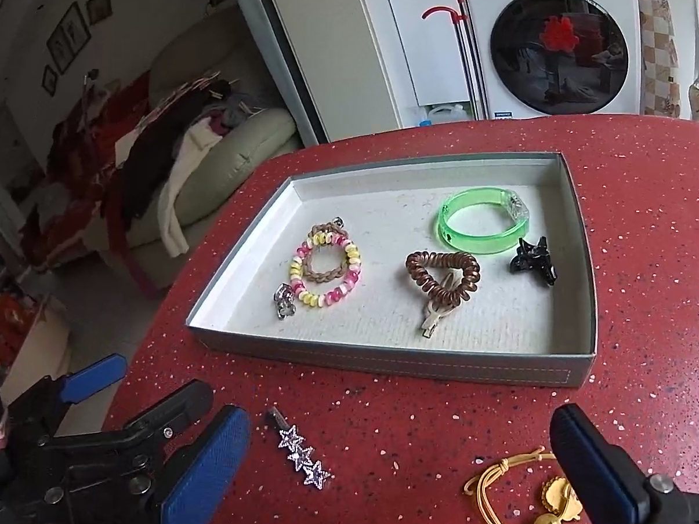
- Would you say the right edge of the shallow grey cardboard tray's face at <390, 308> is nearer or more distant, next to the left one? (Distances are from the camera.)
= nearer
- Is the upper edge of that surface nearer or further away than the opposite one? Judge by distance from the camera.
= further away
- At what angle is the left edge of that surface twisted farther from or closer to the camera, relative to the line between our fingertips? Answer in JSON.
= {"direction": "farther", "degrees": 15}
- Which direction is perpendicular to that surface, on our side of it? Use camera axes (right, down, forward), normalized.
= x=-0.34, y=-0.71, z=-0.62
